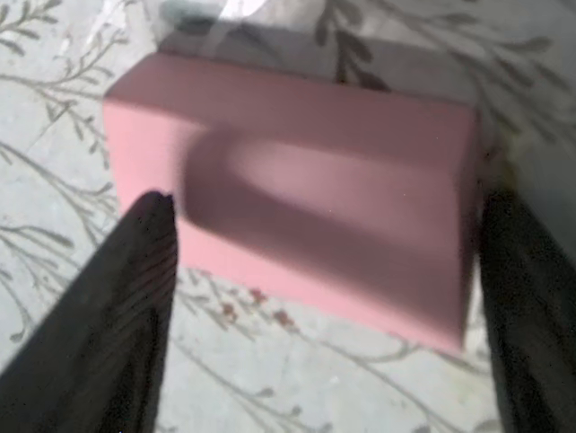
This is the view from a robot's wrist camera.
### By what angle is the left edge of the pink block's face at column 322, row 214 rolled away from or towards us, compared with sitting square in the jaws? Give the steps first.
Normal (right, down, forward): x=-0.43, y=0.59, z=-0.69
Line between the fingertips: x=1.00, y=0.01, z=-0.05
Result: 23 degrees away from us

